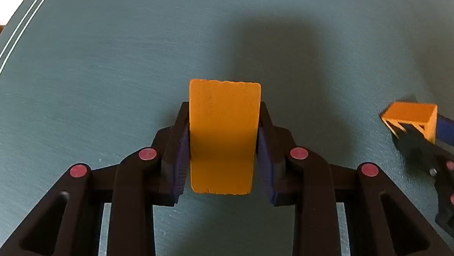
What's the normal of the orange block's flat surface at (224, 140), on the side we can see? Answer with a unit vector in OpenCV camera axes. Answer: (-0.01, 0.42, -0.91)
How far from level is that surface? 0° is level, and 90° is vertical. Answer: 47°
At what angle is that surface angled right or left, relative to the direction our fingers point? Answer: 1° left
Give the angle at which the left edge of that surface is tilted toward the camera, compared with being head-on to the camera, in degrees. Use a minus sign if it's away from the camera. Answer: -1
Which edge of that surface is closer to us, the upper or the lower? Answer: The upper edge
